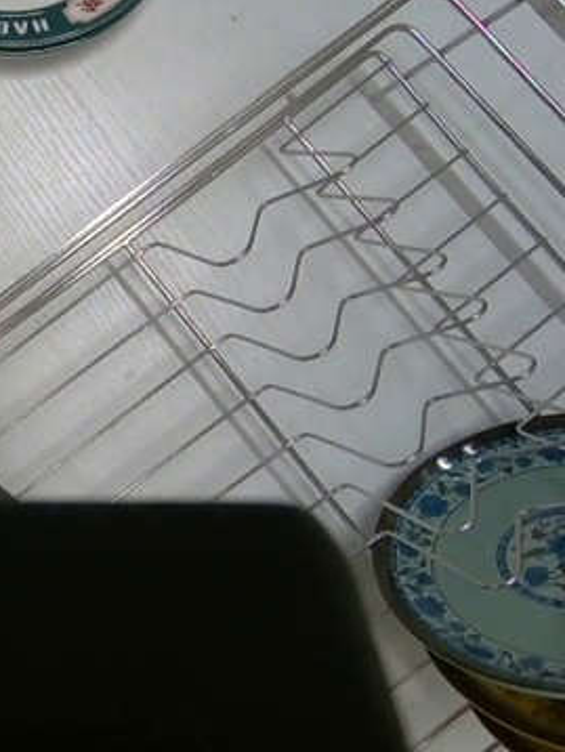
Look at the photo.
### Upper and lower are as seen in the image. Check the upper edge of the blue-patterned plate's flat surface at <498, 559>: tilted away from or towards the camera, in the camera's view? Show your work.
Normal (right, down, forward): x=-0.36, y=-0.76, z=-0.53
Result: away

